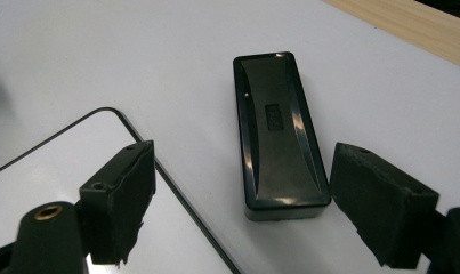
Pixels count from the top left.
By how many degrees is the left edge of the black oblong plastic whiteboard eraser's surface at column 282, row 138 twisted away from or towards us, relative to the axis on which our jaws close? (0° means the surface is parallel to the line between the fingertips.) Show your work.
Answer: Normal (right, down, forward): (-0.06, -0.47, -0.88)
Line between the fingertips: (1.00, 0.01, 0.06)
Result: Away by 6°.
